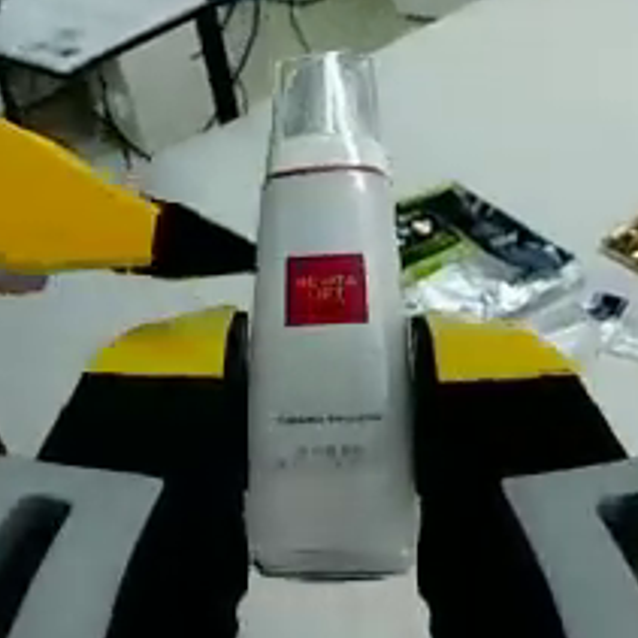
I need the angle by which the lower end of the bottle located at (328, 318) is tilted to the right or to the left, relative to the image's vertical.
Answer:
to the right by 1°
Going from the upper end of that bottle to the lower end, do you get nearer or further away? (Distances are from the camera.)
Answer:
nearer
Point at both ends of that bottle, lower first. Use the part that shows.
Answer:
(332, 578) and (325, 53)
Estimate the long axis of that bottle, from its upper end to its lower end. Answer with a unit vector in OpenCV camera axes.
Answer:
[0.00, 0.90, -0.44]
